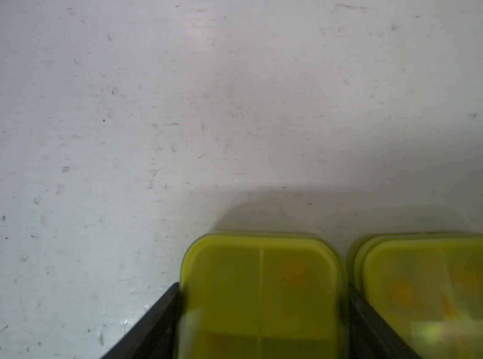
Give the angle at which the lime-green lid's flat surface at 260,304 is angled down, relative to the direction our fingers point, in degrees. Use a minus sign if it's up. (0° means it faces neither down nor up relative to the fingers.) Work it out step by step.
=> Normal (right, down, forward): x=-0.15, y=-0.19, z=-0.97
Fingers: x=0.09, y=-0.45, z=0.89
Result: -38
